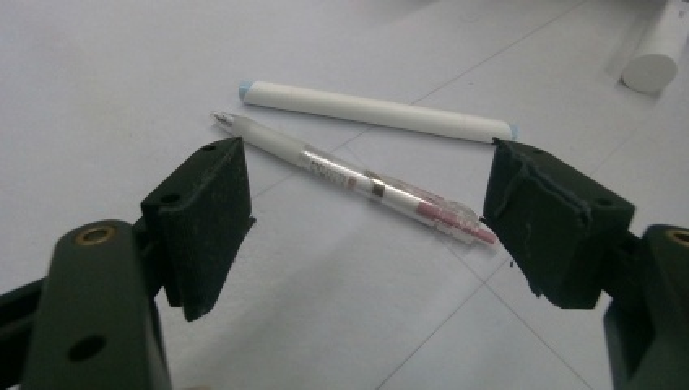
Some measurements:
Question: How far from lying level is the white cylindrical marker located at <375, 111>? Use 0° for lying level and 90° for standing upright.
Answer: 0 degrees

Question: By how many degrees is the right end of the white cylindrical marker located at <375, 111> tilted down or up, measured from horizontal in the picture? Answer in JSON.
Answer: {"direction": "down", "degrees": 10}

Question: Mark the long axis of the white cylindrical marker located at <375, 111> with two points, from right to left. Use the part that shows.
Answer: <516, 136> and <239, 89>

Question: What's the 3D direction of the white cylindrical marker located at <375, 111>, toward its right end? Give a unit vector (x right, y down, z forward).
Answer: x=0.98, y=0.17, z=-0.03

